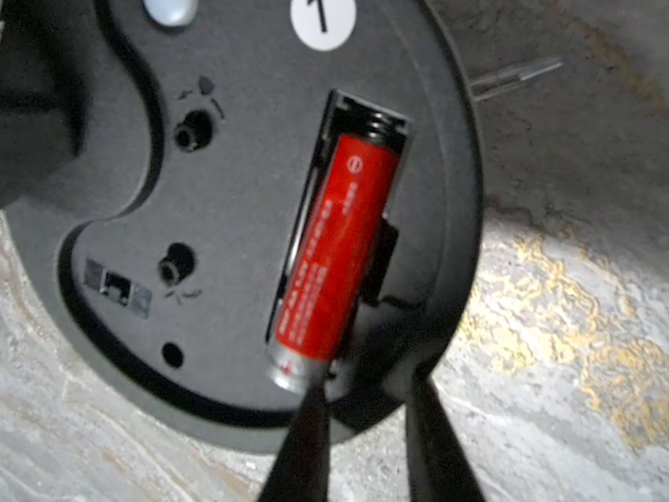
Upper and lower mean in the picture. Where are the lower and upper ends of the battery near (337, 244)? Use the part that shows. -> (290, 390) and (379, 114)
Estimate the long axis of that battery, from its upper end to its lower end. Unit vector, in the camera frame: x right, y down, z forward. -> (-0.30, 0.88, 0.37)
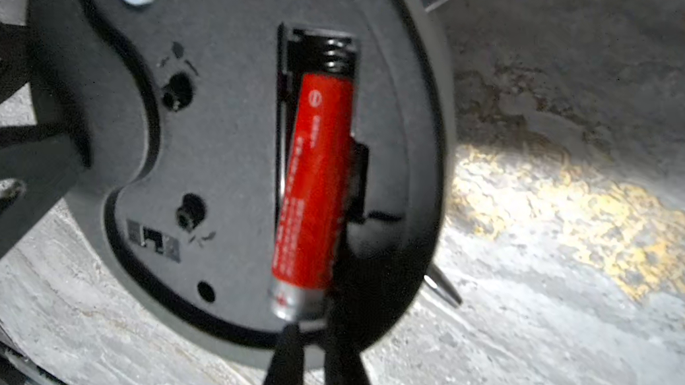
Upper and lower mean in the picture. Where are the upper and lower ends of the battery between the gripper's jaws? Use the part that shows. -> (330, 37) and (299, 322)
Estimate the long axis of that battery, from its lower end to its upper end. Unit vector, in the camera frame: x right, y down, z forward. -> (0.12, -0.96, -0.26)
